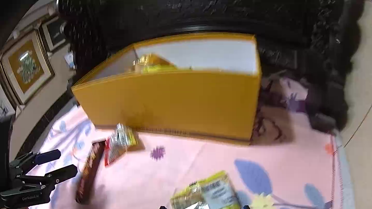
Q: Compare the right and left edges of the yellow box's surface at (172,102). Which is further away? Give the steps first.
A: Normal (right, down, forward): [-0.31, 0.61, -0.73]
Result: Left
